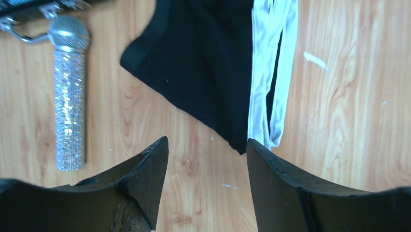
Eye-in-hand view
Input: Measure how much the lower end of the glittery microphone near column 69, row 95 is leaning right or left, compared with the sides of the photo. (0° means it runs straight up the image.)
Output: Right by 1°.
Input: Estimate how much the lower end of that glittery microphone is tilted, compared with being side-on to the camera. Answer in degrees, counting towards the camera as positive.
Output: -9
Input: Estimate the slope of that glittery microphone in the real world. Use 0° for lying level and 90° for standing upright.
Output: 2°.
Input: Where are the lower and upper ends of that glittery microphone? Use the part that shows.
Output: column 70, row 170 and column 69, row 16
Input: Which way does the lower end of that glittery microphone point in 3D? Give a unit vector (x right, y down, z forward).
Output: x=-0.12, y=0.97, z=0.19
